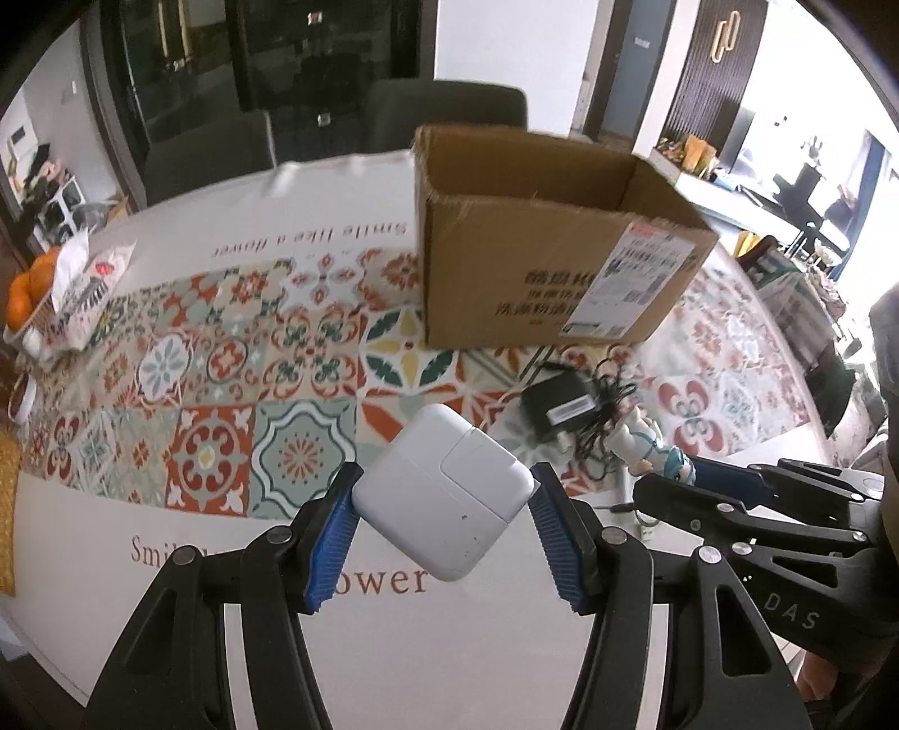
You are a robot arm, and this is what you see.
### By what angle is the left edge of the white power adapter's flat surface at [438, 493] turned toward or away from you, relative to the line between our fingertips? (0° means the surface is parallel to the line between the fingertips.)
1° away

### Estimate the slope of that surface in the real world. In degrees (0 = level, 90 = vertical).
13°

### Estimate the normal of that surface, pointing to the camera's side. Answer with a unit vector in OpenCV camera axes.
x=0.01, y=-0.35, z=-0.94

